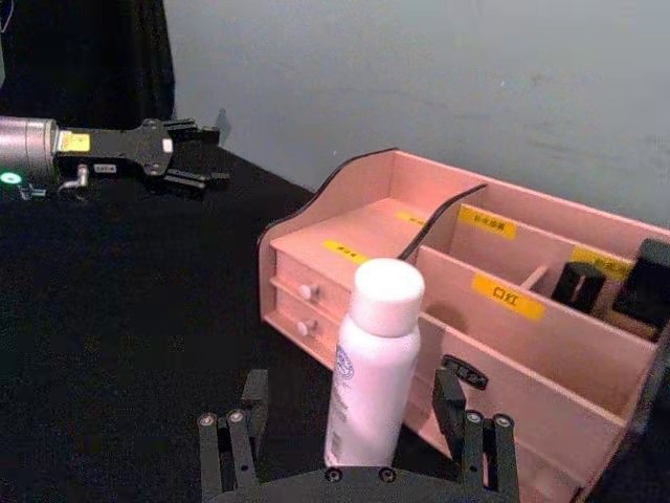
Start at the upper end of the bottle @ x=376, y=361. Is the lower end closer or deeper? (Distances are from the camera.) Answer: Deeper.
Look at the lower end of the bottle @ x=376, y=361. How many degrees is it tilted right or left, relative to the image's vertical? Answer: 10 degrees left.
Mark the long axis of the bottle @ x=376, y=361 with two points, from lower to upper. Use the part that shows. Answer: x=355, y=473 and x=395, y=259
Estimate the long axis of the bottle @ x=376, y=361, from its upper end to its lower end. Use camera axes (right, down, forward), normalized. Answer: (-0.11, 0.91, 0.39)
